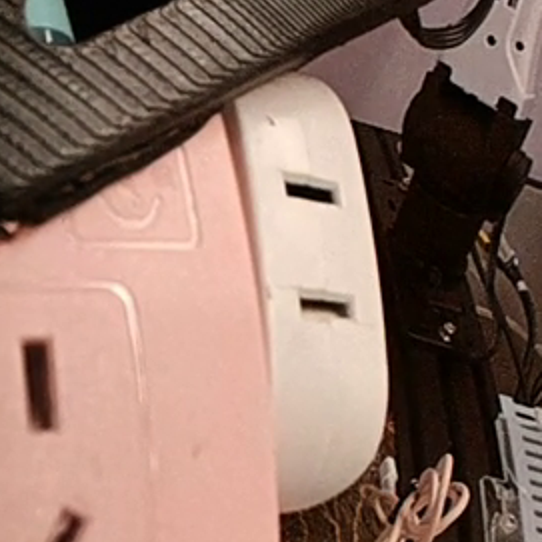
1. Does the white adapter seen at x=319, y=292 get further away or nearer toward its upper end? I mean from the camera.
further away
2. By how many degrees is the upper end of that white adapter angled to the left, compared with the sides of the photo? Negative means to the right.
7
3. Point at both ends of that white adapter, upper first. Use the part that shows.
x=278, y=77 and x=332, y=510
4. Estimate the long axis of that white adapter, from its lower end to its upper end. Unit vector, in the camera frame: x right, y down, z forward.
x=-0.12, y=-0.98, z=0.16
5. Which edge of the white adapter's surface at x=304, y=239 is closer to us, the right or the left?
the left edge
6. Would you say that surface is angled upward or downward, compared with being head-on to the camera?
upward
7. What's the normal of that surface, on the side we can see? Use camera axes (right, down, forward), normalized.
x=0.54, y=-0.24, z=-0.81
